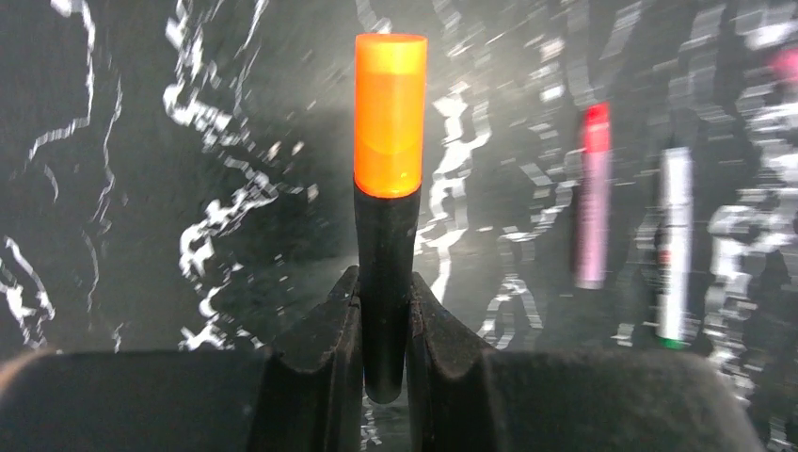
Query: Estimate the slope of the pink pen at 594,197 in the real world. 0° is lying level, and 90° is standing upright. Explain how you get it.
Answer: Ends: upper 598,103; lower 589,289
Axis, lower to upper (right, down, forward): [-0.06, -0.97, -0.22]
Up: [0.16, 0.22, -0.96]
Result: 1 degree.
